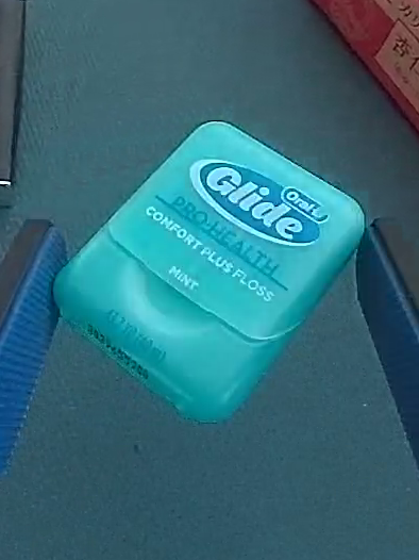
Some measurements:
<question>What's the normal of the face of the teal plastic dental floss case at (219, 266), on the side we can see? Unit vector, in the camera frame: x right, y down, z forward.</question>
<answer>x=0.00, y=-0.34, z=-0.94</answer>
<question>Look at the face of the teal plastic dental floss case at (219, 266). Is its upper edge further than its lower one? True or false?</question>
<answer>true</answer>
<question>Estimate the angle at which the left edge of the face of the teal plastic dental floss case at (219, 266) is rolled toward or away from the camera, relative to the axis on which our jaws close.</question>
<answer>1° away from the camera</answer>
